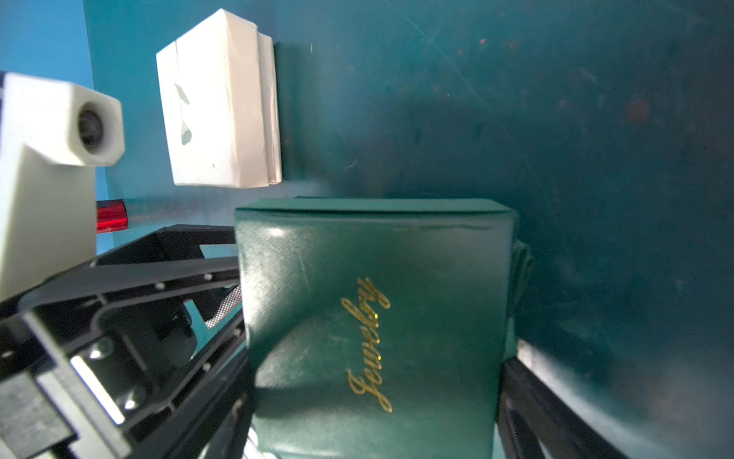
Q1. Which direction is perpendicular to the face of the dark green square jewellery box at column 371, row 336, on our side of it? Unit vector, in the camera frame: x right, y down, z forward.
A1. (-0.07, 0.20, -0.98)

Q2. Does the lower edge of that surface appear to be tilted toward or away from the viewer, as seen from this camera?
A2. away

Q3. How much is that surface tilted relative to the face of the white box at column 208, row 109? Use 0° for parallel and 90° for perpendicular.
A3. 28°

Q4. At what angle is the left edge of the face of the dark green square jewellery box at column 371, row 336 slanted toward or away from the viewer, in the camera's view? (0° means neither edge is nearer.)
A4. away by 3°

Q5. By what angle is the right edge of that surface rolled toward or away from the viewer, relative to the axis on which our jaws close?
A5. toward by 4°

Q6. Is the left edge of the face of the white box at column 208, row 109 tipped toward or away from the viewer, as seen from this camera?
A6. away

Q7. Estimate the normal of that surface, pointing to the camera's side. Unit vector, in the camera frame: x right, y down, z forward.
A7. (-0.53, 0.20, -0.82)

